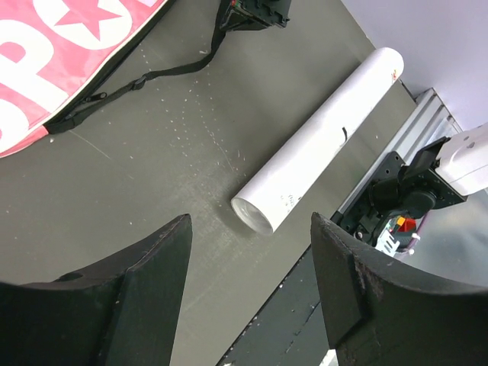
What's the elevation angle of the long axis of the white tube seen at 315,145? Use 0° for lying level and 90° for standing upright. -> 0 degrees
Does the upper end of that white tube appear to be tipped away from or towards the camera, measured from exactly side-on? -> away from the camera
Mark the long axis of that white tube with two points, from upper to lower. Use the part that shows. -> 396,51 and 246,224
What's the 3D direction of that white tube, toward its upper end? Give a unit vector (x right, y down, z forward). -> x=0.63, y=-0.66, z=0.42
